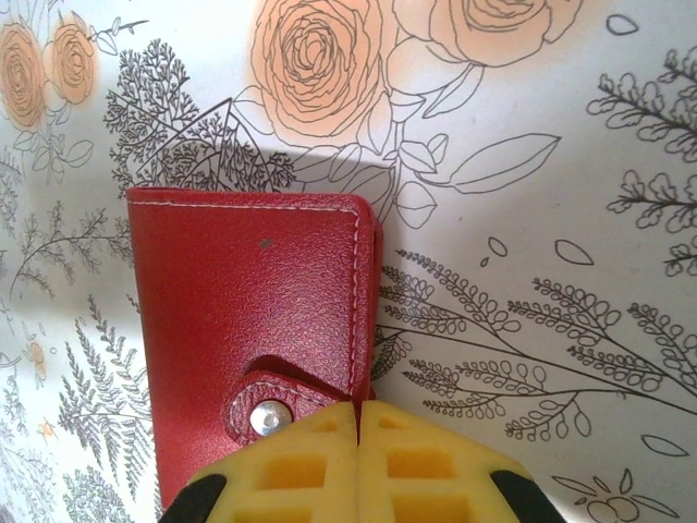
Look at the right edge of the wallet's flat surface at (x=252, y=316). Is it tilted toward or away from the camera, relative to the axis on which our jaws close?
toward

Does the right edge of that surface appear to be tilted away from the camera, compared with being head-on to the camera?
no

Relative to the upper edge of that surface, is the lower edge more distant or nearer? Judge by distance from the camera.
more distant

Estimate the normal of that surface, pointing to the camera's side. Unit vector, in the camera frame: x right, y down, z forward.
x=-0.39, y=0.21, z=-0.90

